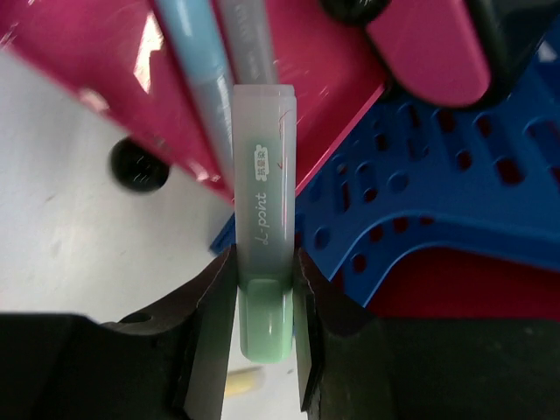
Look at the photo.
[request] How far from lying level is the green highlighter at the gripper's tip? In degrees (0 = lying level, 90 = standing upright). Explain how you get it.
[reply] Ends: lower 268,362; upper 261,85
Axis, upper to lower (right, down, forward): x=0.01, y=0.96, z=0.29
Up: x=0.57, y=0.33, z=-0.76
Result: 5°
